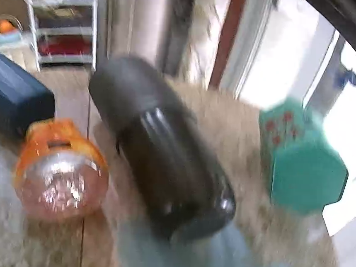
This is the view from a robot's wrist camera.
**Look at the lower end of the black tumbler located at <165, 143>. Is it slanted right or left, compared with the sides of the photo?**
Right

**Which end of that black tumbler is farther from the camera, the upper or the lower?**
Upper

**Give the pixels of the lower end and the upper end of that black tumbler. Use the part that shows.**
<205, 236> and <111, 58>

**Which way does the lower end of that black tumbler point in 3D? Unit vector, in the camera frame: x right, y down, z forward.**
[0.39, 0.75, -0.54]

